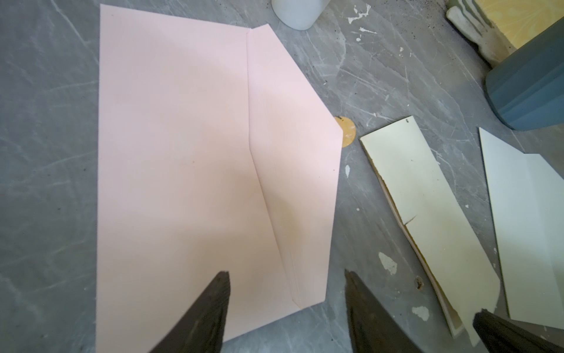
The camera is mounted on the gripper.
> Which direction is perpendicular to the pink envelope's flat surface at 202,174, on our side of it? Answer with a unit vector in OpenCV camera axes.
[0.33, -0.25, -0.91]
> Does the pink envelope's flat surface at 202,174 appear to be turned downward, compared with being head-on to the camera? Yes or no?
no
